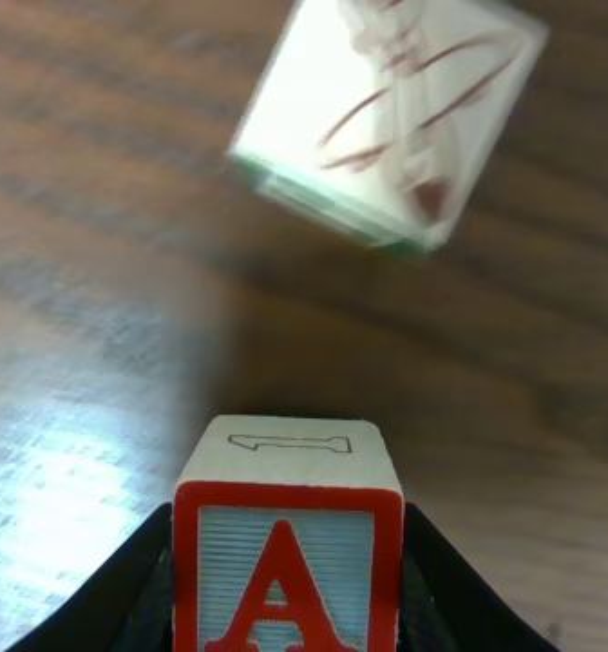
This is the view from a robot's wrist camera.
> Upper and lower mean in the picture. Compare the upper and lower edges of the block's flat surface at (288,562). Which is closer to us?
upper
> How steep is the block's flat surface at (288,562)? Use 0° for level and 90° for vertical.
2°
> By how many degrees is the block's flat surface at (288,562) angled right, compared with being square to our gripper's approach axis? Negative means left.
-1
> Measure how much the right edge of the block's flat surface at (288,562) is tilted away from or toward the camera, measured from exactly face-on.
0°
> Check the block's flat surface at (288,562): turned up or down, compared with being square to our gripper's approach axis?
up
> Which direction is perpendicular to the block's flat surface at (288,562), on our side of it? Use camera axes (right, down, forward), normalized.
(0.03, 0.07, -1.00)
